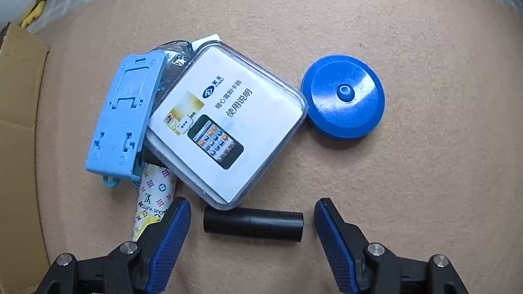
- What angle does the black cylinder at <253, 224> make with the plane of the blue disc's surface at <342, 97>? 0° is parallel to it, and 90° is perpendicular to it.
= 1 degree
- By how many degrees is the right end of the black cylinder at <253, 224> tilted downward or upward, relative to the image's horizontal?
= Downward by 3 degrees
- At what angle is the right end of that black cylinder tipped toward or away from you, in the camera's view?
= Toward me by 6 degrees
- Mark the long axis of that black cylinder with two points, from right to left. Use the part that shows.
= <303, 225> and <203, 220>
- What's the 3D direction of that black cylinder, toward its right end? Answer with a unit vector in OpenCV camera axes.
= x=1.00, y=0.02, z=-0.08
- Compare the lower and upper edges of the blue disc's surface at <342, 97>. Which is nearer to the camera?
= The lower edge
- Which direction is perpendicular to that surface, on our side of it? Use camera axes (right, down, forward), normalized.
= x=-0.07, y=-0.11, z=-0.99
